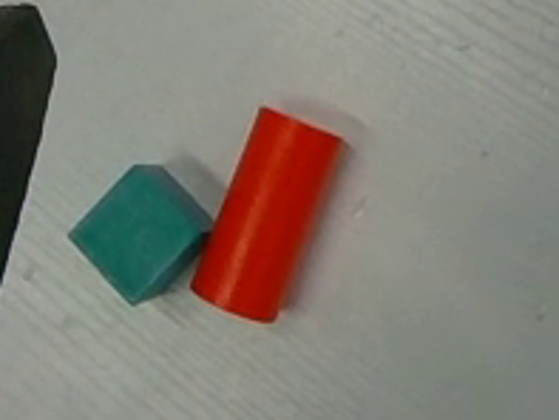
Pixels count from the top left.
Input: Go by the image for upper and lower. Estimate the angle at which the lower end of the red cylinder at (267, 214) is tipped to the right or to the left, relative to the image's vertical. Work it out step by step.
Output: Ends: lower (228, 311); upper (303, 121)
Result: left by 22°
